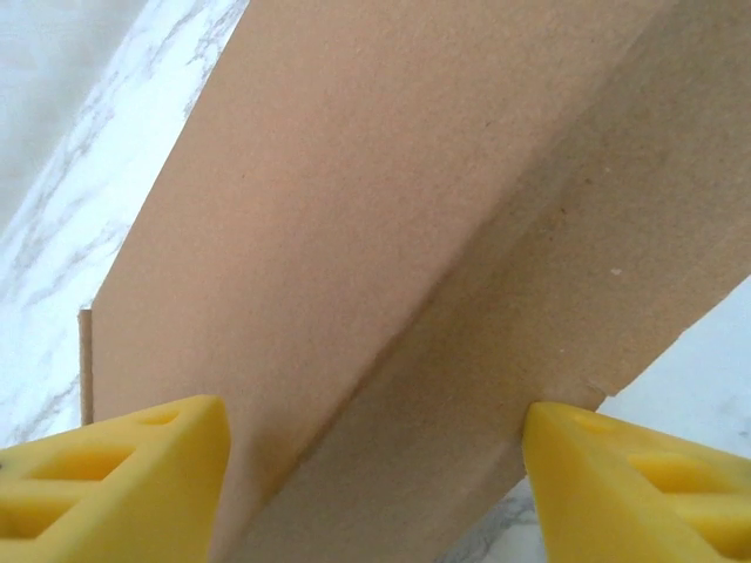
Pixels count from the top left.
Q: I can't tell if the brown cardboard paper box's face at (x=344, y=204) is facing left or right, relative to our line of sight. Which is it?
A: left
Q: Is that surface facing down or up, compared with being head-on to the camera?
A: up
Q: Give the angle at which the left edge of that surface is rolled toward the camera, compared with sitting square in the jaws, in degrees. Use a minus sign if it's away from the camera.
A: -44
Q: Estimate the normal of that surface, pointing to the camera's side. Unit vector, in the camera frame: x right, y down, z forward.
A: [-0.71, -0.23, -0.67]
